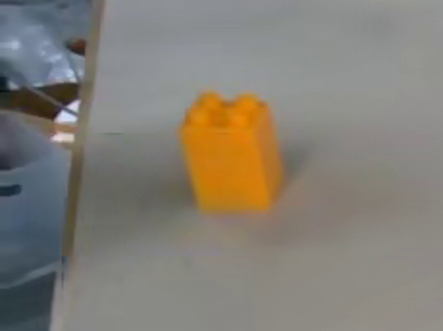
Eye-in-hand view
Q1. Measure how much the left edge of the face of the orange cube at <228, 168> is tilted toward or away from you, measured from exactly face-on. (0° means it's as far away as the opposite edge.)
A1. away by 14°

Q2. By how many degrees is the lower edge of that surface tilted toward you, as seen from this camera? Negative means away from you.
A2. -26

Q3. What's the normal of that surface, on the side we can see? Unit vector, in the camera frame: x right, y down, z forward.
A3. [-0.22, 0.42, -0.88]

